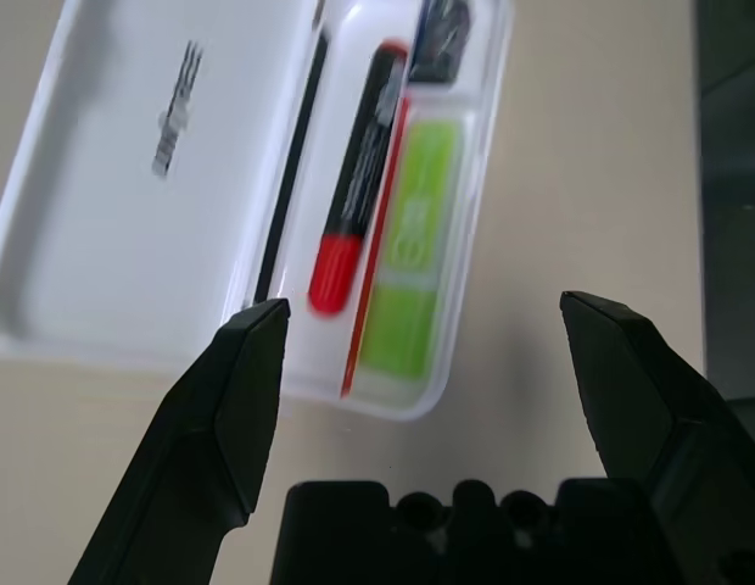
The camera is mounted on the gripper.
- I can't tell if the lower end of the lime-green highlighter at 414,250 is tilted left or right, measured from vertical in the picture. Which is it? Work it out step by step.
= Ends: lower 390,375; upper 438,118
Result: Left.
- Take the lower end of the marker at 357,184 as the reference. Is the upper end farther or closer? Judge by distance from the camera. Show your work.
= Ends: upper 396,42; lower 323,313
Axis, lower to upper (right, down, forward): [0.24, -0.96, 0.15]
Result: Farther.
